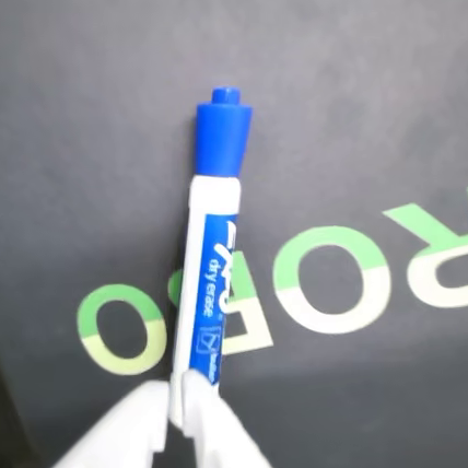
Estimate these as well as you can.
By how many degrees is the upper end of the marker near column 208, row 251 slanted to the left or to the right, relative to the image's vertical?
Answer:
5° to the right
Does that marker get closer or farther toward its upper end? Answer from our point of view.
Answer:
Closer
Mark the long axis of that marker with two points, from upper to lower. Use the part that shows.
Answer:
column 223, row 87 and column 192, row 429
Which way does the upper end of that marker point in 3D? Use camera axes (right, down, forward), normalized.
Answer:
(0.10, -0.97, -0.23)
